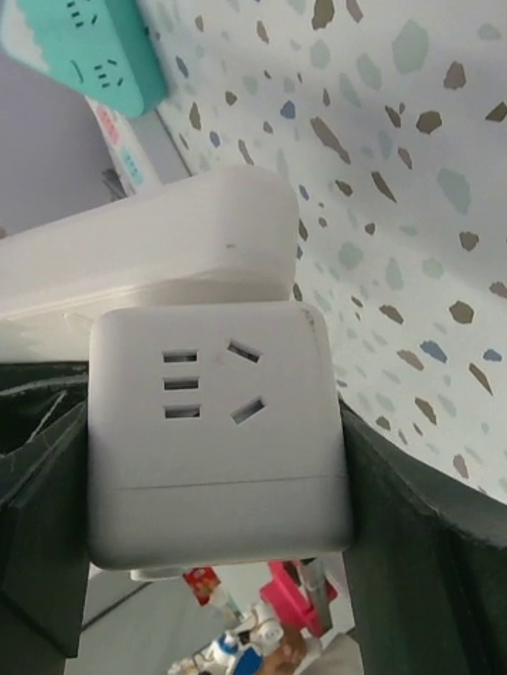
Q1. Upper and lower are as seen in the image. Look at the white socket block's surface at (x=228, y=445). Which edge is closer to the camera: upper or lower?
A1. lower

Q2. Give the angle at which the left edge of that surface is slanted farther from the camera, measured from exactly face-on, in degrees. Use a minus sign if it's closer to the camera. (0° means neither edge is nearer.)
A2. -1

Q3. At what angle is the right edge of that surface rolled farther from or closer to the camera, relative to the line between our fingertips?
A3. 1 degree farther

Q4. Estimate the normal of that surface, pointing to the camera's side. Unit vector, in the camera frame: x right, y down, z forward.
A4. [0.06, -0.41, -0.91]

